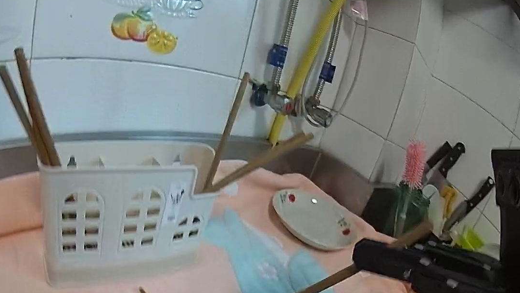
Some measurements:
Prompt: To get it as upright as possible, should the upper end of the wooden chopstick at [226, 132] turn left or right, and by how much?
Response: Turn it 4 degrees left

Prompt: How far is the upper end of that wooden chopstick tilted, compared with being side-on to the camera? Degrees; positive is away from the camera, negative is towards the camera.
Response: 1

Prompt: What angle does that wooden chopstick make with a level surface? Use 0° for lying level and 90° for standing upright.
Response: 75 degrees

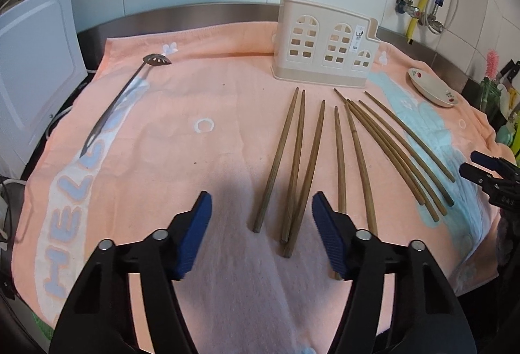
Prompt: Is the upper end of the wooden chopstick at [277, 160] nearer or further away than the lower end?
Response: Further away

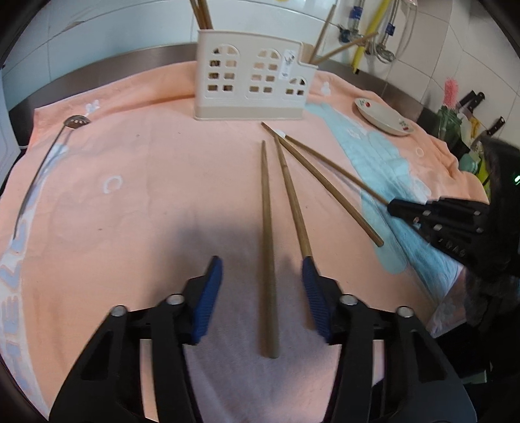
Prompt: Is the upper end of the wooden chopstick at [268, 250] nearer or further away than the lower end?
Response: Further away

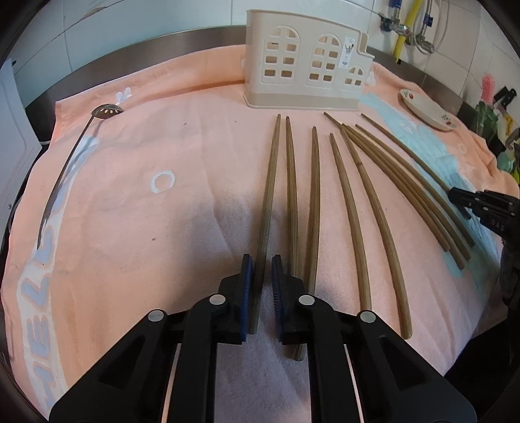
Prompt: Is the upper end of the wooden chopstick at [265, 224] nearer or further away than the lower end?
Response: Further away

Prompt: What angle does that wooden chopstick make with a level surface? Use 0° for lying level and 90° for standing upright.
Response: 1 degree

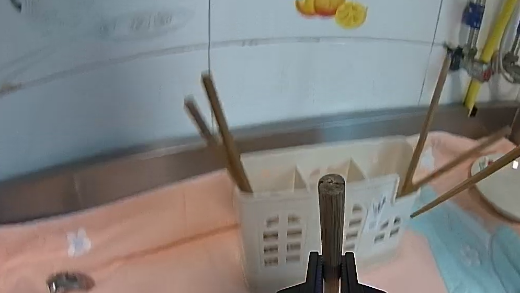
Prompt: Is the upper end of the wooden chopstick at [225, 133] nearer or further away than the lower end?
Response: Nearer

